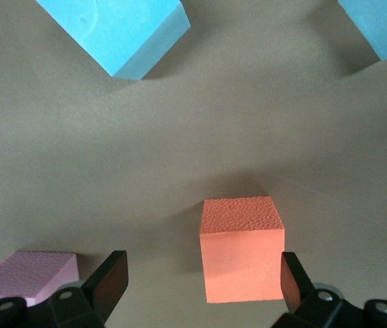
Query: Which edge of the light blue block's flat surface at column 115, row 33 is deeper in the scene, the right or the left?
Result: the left edge
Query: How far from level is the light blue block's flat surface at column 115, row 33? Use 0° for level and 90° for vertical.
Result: 1°
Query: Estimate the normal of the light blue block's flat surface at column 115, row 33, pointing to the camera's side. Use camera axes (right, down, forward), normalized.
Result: x=-0.07, y=0.28, z=-0.96
